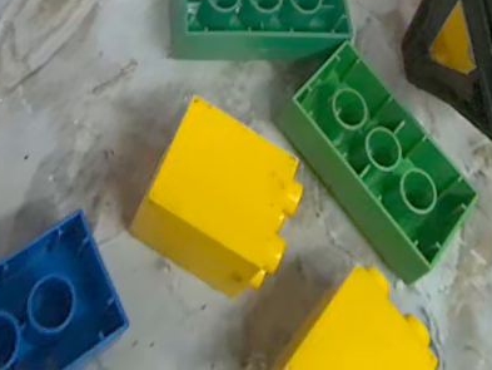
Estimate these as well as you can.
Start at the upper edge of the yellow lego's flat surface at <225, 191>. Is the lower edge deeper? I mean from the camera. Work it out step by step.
Normal (right, down, forward): [0.28, -0.30, -0.91]
Result: No

